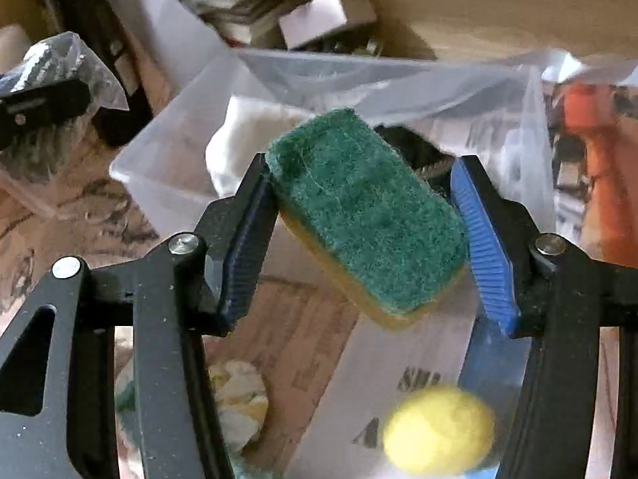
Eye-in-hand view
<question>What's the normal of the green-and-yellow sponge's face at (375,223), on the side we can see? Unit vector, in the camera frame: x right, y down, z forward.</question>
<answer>(-0.10, -0.44, -0.89)</answer>
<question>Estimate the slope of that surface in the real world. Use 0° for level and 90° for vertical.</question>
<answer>11 degrees</answer>
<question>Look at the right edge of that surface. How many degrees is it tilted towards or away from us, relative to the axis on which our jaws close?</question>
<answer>Towards by 1 degree</answer>
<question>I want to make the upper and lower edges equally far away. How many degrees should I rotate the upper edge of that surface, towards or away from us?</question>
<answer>Turn it towards us by 28 degrees</answer>
